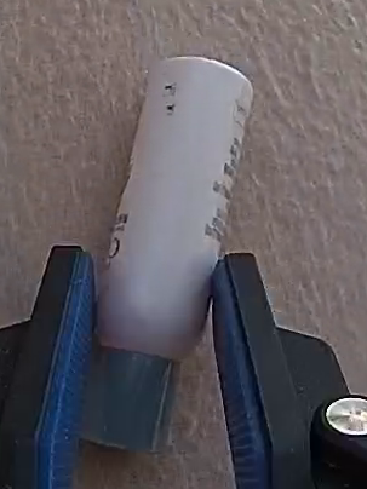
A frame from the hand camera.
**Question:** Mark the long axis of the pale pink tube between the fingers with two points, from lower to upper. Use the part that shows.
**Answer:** (112, 448) and (210, 58)

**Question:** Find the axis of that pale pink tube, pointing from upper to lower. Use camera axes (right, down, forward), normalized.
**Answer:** (-0.22, 0.93, -0.31)

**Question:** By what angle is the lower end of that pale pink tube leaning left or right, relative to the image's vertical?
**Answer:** left by 14°

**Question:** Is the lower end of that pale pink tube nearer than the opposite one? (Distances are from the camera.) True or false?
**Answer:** true

